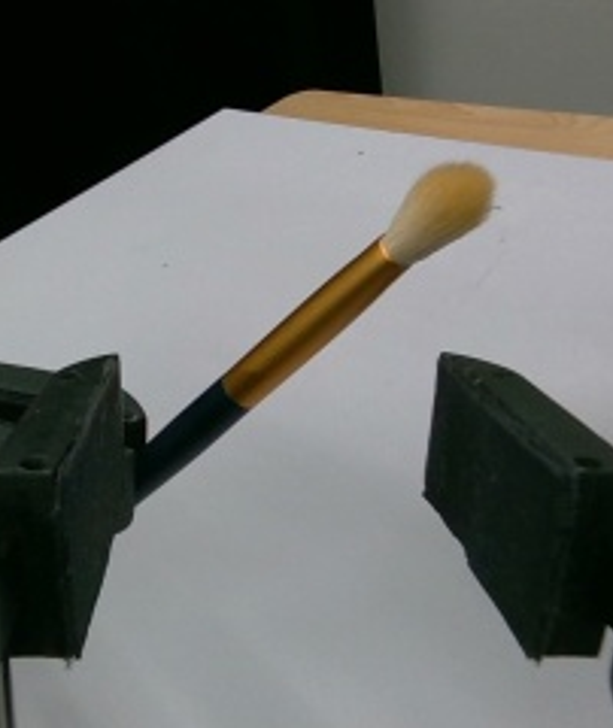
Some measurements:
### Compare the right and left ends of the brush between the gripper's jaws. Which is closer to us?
the right end

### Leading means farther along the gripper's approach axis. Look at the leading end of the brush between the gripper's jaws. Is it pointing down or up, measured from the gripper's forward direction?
down

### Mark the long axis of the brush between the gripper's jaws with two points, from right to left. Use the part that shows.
(486,173) and (128,488)

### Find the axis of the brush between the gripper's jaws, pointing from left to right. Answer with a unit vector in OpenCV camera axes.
[0.65, -0.55, -0.53]

